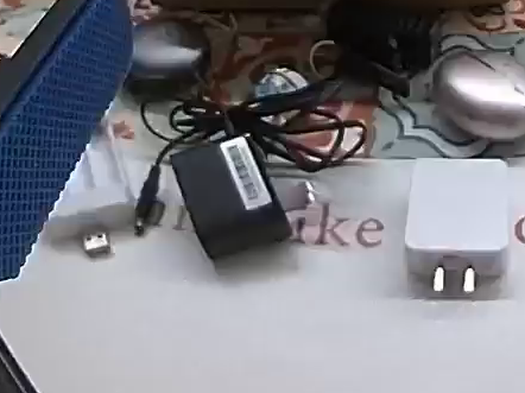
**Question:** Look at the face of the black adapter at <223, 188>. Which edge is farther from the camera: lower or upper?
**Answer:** The upper edge.

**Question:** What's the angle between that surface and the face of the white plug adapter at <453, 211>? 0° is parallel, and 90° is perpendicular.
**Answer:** 17°.

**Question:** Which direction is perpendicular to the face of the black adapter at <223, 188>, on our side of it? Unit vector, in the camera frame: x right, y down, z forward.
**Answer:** x=-0.17, y=-0.38, z=-0.91

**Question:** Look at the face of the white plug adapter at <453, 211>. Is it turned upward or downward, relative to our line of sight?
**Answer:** Upward.

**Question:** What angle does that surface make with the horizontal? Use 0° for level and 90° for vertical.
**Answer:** 2°.

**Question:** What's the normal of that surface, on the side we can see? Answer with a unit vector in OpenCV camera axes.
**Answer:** x=-0.15, y=-0.63, z=-0.76

